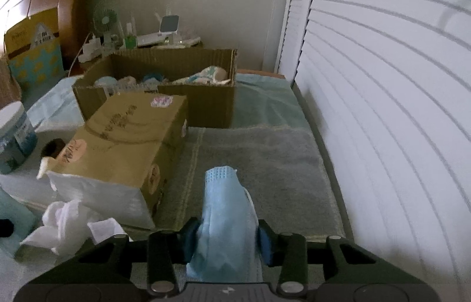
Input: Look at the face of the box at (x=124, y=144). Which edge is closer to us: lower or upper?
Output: Lower
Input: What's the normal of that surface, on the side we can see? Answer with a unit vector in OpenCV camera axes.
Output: (0.12, -0.73, -0.67)
